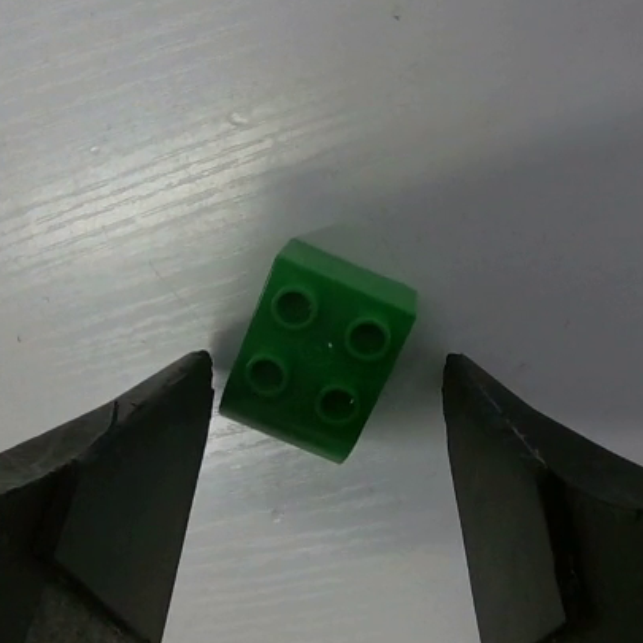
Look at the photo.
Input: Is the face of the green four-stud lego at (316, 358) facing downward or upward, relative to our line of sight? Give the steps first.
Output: Normal (right, down, forward): x=-0.10, y=0.31, z=-0.95
Result: Down
